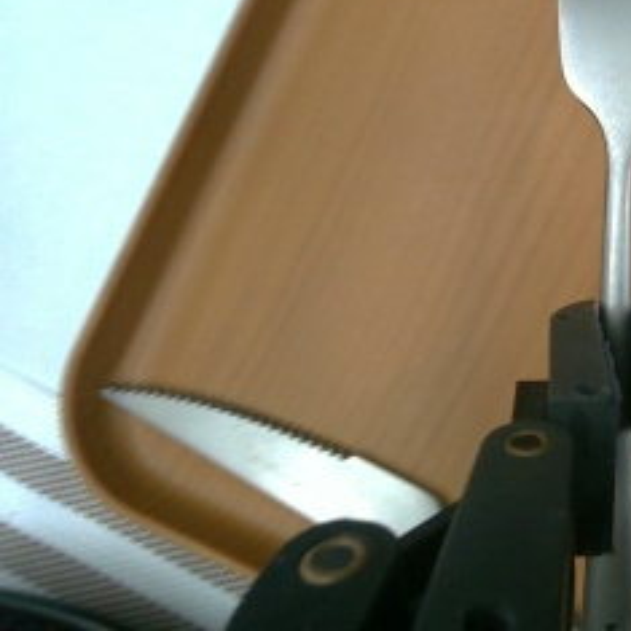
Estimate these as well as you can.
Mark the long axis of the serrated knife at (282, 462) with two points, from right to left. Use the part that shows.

(433, 523) and (106, 390)

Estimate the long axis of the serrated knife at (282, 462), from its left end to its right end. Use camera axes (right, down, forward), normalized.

x=0.84, y=0.36, z=-0.40

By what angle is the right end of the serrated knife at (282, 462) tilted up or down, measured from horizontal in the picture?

down by 22°

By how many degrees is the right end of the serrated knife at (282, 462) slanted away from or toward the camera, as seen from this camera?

toward by 22°

